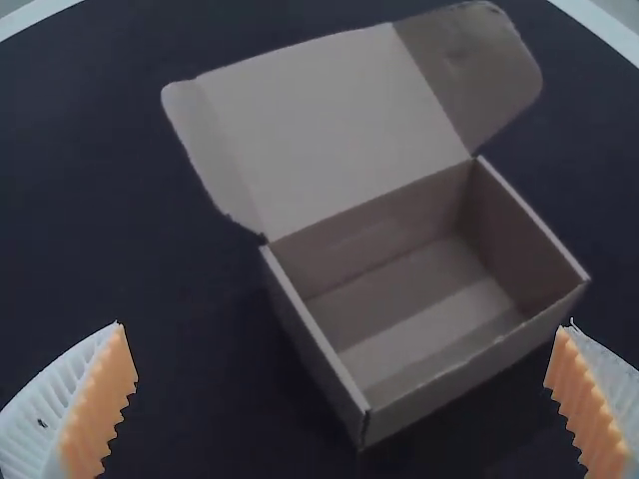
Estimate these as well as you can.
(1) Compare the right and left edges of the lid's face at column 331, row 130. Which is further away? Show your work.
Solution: Normal (right, down, forward): (0.22, -0.22, -0.95)
Result: right
